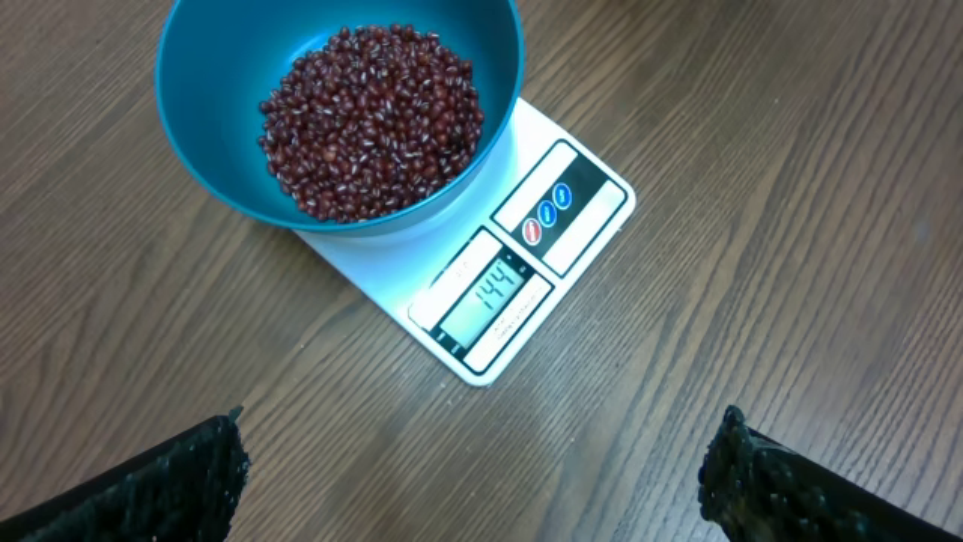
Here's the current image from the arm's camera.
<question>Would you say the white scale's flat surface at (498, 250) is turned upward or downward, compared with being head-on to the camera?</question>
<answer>Up.</answer>
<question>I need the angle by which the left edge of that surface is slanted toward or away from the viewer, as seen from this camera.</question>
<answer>Toward by 5 degrees.</answer>
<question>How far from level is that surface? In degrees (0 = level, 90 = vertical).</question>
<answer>6 degrees.</answer>
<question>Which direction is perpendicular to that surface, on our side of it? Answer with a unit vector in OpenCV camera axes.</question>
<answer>[0.05, -0.16, -0.99]</answer>
